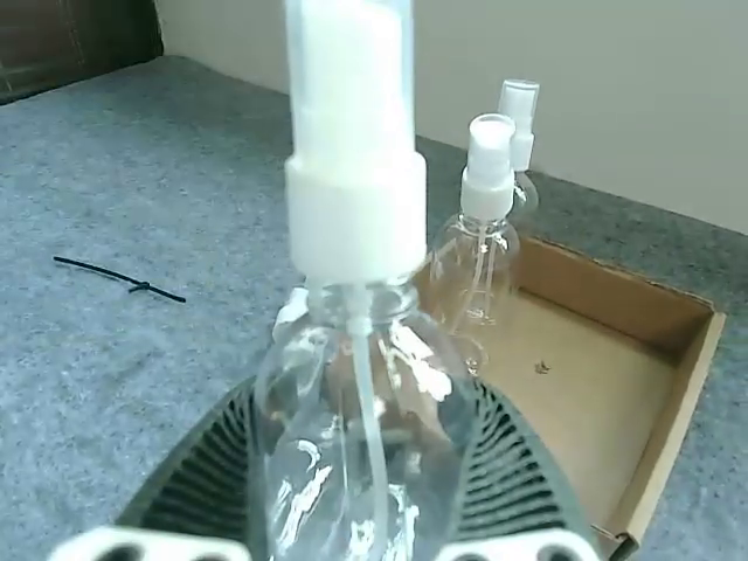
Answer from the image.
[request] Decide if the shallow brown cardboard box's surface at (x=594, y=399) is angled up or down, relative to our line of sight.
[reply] Up
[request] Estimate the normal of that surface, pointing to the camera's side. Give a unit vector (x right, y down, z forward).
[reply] (-0.01, -0.76, -0.65)
